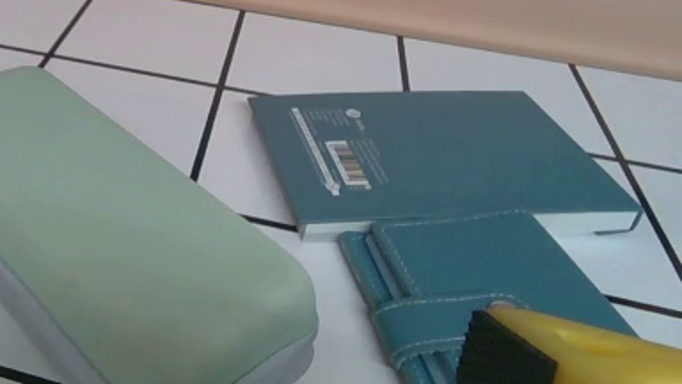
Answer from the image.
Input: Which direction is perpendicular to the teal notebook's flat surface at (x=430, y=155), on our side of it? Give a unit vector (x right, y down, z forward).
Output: x=0.20, y=-0.76, z=-0.61
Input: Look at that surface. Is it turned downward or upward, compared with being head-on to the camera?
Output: Up
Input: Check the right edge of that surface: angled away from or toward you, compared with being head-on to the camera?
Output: Away
